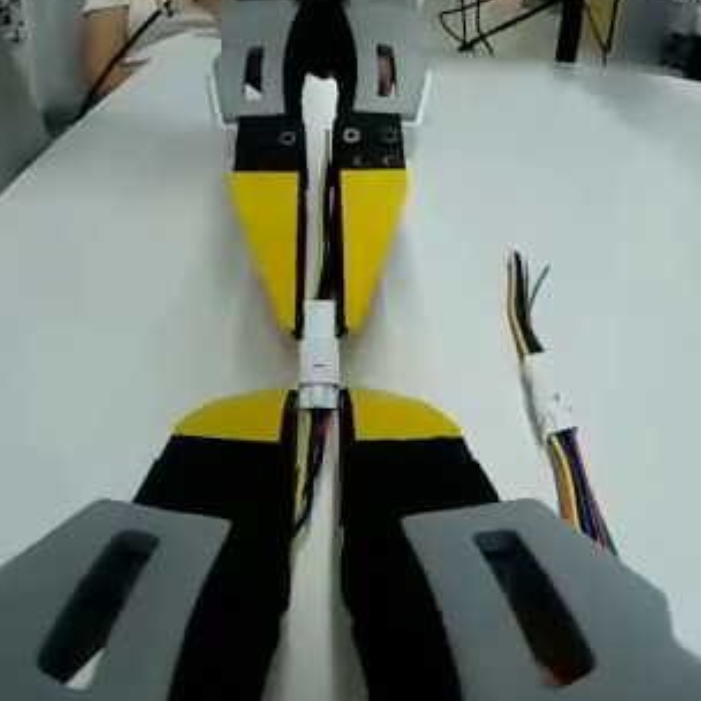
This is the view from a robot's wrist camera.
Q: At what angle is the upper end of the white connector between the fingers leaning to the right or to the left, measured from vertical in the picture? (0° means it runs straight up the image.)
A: 0 degrees.
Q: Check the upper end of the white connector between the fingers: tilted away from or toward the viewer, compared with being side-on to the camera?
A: Away from the viewer.
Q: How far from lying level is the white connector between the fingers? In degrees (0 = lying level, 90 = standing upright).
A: 26 degrees.
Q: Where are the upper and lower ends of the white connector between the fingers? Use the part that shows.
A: [319, 300] and [319, 409]
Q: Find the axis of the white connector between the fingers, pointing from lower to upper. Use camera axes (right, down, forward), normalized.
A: (-0.02, -0.97, 0.25)
